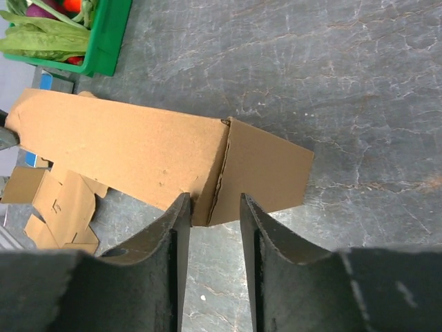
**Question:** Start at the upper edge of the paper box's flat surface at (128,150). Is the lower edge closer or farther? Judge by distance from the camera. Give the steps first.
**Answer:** Normal (right, down, forward): (-0.49, -0.19, -0.85)
Result: Closer

